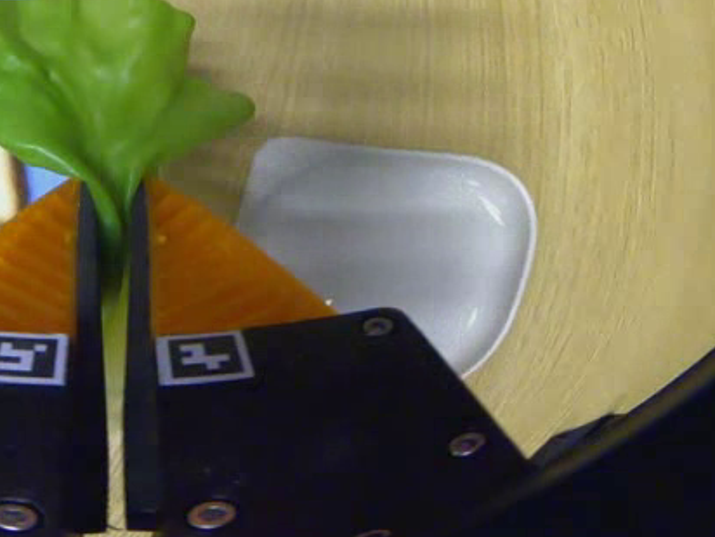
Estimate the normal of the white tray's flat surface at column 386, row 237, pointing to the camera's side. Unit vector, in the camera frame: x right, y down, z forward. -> [0.18, 0.09, -0.98]
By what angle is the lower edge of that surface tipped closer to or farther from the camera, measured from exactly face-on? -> farther from the camera by 2 degrees
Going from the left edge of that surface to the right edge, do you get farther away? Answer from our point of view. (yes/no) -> yes
